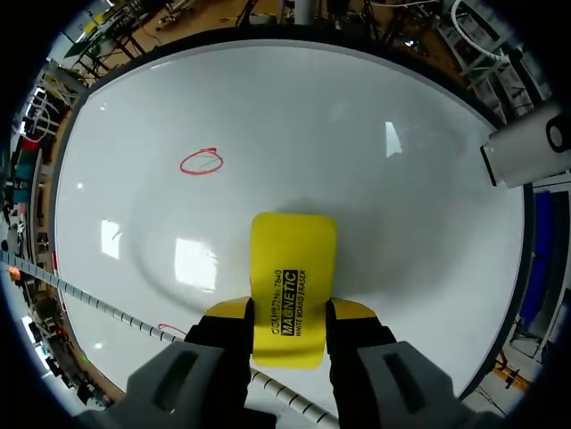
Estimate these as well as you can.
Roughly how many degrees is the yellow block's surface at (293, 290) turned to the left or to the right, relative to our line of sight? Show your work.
Normal (right, down, forward): (-0.01, -0.15, -0.99)
Result: 2° right
